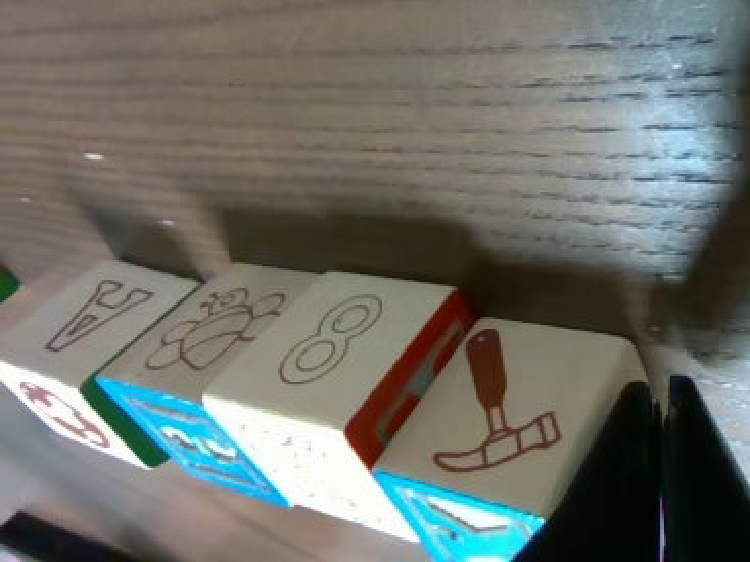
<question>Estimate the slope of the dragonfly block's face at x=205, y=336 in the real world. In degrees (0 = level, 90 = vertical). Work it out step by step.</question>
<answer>Normal (right, down, forward): [-0.44, -0.69, -0.58]
Up: [-0.58, 0.66, -0.48]
Result: 85°</answer>
